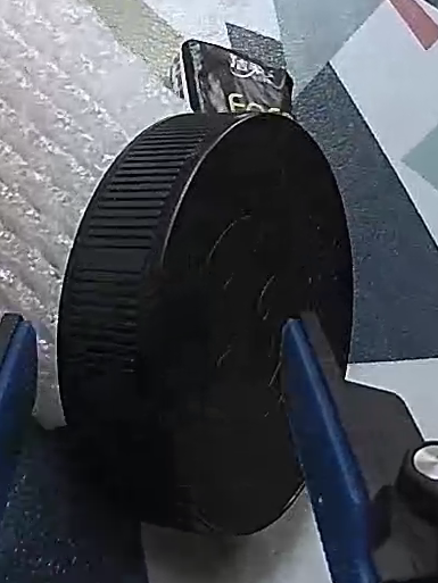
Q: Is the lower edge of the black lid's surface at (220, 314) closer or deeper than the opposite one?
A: Deeper
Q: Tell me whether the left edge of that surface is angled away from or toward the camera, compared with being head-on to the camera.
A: Toward
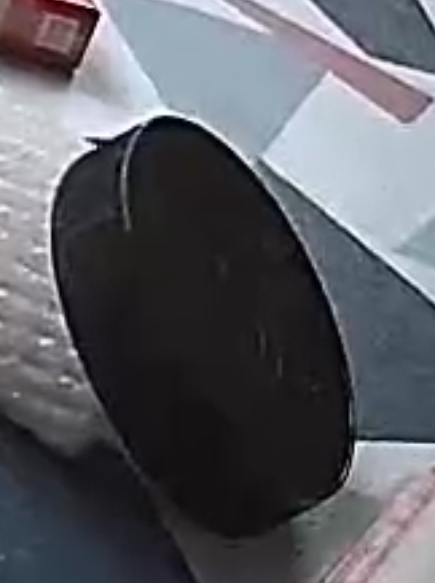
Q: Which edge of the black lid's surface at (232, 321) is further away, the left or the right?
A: Right
